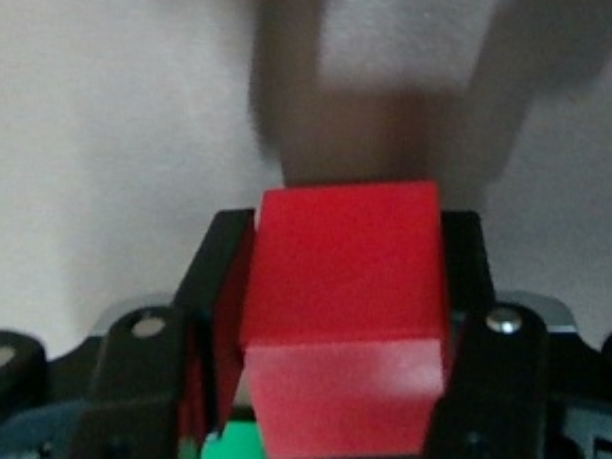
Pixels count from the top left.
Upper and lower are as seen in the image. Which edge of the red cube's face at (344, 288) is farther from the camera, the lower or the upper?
upper
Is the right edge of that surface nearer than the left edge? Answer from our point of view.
yes
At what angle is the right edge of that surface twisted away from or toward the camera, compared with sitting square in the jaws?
toward by 5 degrees
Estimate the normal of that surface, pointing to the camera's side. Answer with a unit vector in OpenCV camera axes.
[-0.18, -0.56, -0.81]
